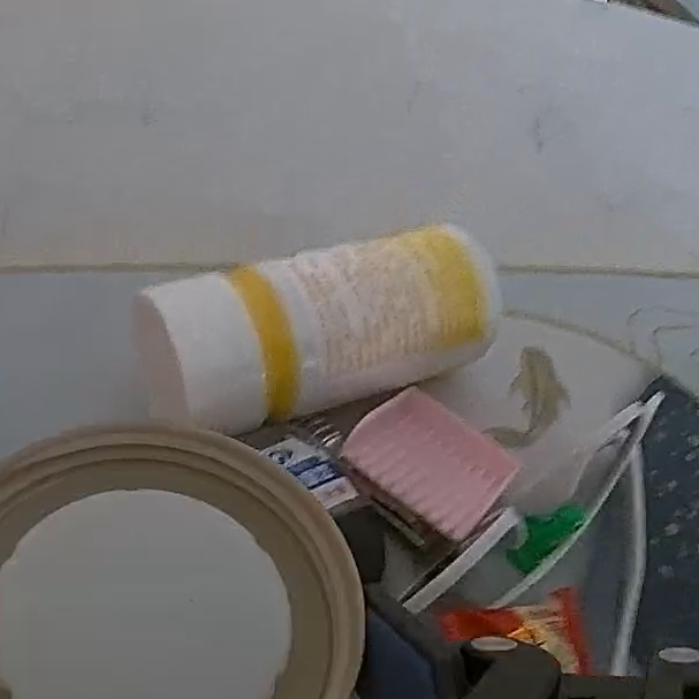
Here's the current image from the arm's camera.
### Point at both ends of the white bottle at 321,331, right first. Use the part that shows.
499,286 and 142,377

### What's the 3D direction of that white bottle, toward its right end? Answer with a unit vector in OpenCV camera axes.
(0.84, -0.23, 0.49)

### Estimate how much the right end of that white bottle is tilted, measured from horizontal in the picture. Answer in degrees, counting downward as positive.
-14

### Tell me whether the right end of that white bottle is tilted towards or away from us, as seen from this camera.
Away from us.

